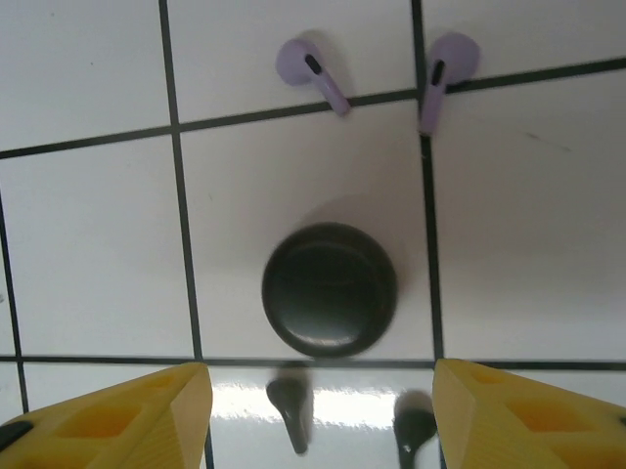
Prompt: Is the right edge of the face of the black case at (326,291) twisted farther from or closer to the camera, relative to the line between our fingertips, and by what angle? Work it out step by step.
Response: Normal (right, down, forward): [-0.15, 0.00, -0.99]
Line between the fingertips: [1.00, -0.02, -0.01]
Result: 8 degrees closer.

